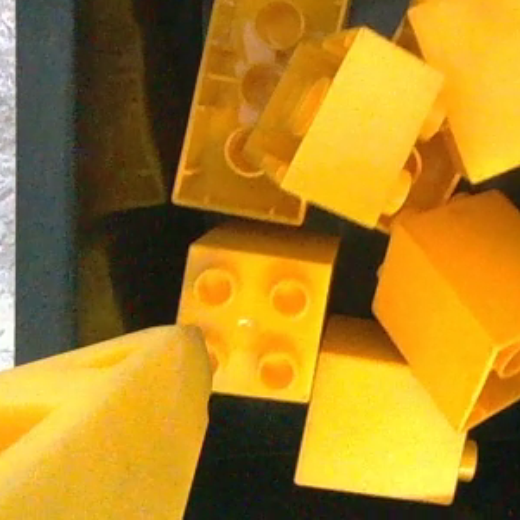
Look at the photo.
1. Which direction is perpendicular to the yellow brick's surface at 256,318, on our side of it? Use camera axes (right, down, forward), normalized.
[-0.15, 0.20, -0.97]
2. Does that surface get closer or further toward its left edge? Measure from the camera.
further
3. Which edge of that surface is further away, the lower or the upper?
lower
